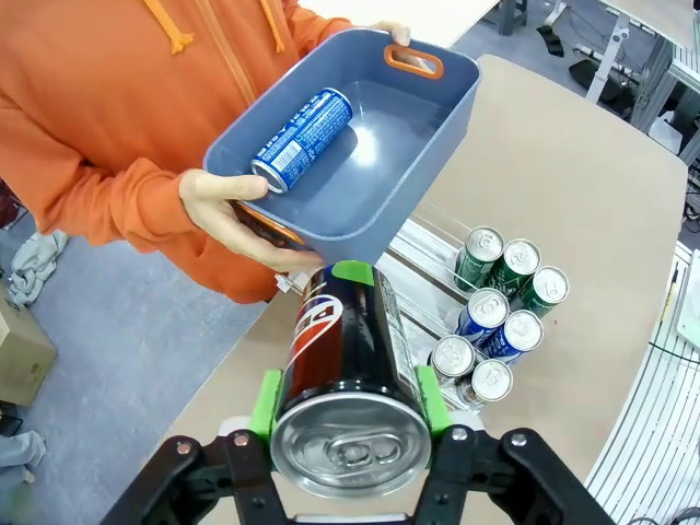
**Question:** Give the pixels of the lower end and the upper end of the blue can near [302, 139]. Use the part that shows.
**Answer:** [264, 185] and [342, 94]

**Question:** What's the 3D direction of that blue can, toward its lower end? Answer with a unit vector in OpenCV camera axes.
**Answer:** (-0.52, 0.80, -0.29)

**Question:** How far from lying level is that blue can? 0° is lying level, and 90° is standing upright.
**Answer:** 1°.

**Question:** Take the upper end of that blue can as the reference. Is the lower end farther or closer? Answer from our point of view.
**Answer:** Closer.

